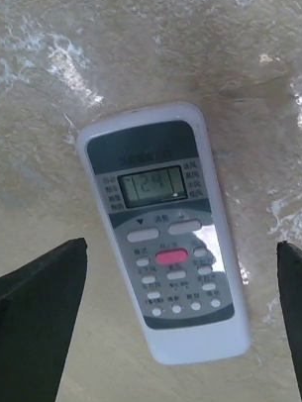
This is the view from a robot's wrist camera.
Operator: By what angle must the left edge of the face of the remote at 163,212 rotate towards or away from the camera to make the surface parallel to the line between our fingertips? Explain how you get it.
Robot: Normal (right, down, forward): (-0.16, 0.42, -0.89)
Line between the fingertips: (0.99, 0.01, -0.11)
Result: turn it 3° towards the camera
